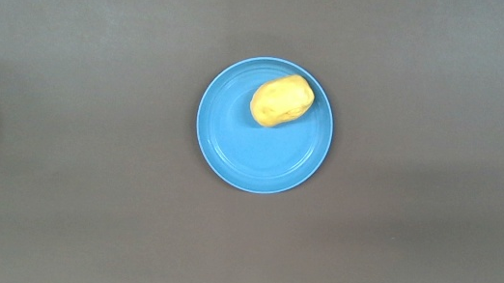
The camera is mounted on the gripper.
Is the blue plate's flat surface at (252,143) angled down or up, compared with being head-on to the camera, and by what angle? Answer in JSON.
{"direction": "down", "degrees": 7}
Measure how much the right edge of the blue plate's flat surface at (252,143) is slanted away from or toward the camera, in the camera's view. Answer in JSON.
{"direction": "toward", "degrees": 2}
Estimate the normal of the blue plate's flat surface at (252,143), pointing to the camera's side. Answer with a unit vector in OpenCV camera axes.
x=-0.03, y=0.12, z=-0.99
